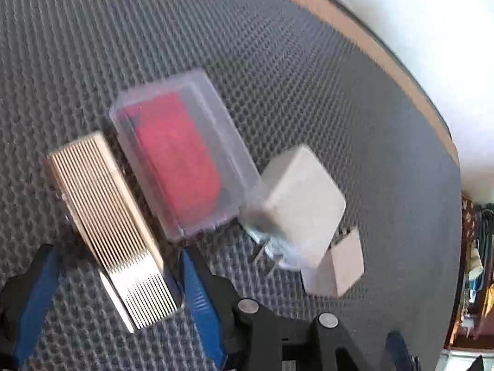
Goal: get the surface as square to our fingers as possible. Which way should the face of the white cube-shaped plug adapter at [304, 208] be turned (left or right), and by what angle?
turn it 5° left
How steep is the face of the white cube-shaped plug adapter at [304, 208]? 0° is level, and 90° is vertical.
3°
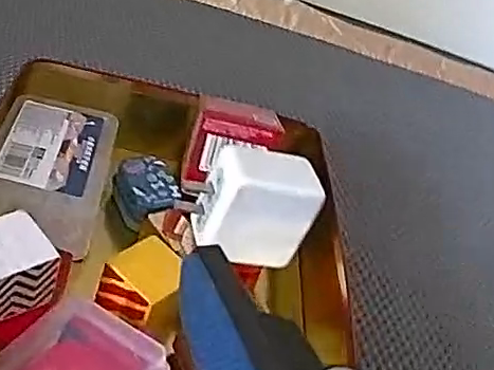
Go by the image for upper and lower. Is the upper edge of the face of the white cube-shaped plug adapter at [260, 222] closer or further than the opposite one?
closer
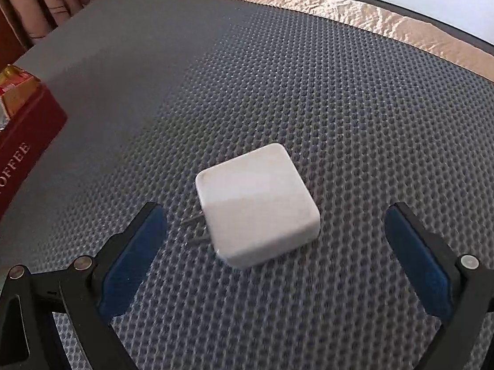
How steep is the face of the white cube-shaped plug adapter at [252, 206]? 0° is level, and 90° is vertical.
4°
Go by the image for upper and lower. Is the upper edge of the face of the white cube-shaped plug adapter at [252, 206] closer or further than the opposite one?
further
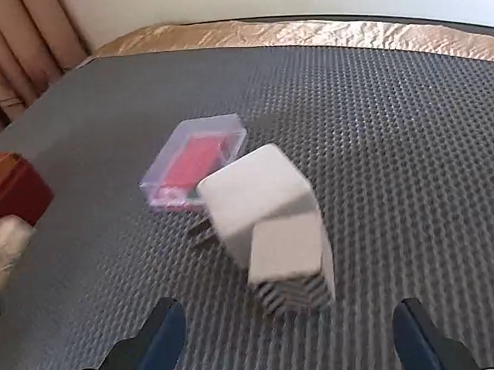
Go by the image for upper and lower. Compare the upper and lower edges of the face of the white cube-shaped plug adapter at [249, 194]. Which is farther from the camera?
the upper edge
